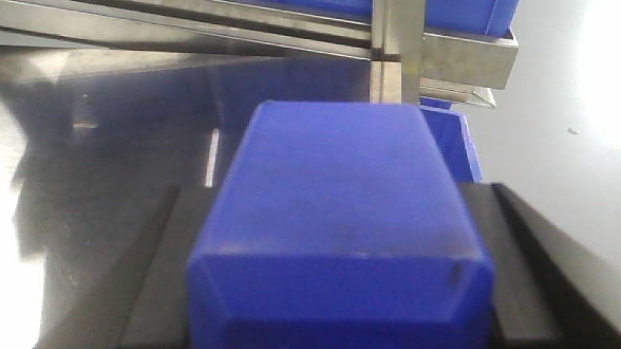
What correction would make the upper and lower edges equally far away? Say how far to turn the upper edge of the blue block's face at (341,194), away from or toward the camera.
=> Turn it toward the camera by 57 deg.
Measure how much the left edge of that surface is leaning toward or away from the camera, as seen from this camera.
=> Away by 2 deg.
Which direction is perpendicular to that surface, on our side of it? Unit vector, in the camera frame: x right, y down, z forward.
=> (-0.05, -0.86, -0.51)
